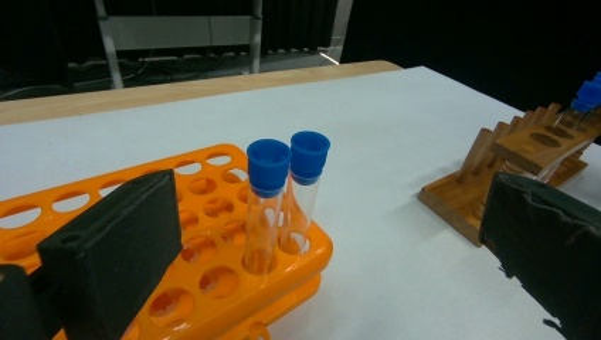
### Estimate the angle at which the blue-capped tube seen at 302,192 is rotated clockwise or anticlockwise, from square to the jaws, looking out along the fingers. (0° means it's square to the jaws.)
9° clockwise

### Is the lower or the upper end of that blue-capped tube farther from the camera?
lower

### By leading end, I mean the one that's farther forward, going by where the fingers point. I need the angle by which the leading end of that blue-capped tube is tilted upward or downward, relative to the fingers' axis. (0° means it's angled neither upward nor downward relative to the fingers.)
67° down

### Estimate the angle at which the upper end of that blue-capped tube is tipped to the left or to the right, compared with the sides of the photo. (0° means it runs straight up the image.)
11° right

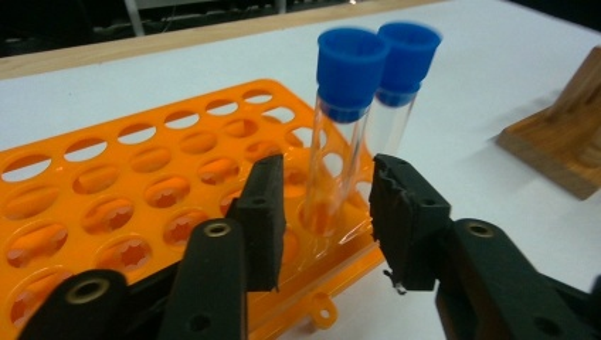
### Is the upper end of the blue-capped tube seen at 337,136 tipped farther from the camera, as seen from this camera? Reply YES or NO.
NO

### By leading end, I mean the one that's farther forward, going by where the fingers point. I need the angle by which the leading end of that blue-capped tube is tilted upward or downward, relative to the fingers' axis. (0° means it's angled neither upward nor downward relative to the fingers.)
59° down

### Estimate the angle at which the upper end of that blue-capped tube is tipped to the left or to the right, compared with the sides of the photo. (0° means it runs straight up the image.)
8° right

